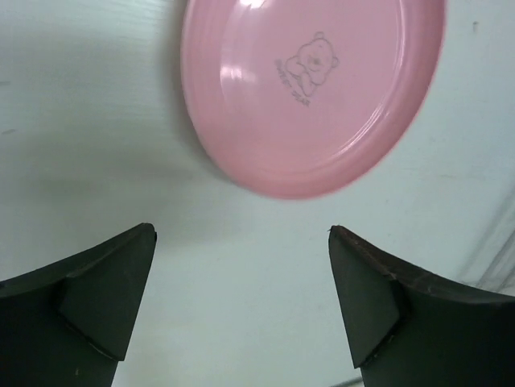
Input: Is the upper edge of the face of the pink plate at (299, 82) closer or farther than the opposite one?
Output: closer
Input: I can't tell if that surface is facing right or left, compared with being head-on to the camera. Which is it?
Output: right
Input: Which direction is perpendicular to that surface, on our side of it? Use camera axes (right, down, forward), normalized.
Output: (0.40, 0.47, -0.79)
